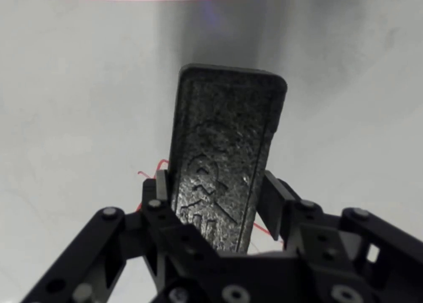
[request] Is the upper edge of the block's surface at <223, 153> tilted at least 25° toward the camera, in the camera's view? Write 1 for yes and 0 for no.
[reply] 0
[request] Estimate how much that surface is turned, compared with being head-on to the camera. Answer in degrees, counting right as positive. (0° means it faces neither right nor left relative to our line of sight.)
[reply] 8
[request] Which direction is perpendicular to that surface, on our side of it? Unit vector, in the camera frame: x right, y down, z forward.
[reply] [0.10, 0.22, -0.97]
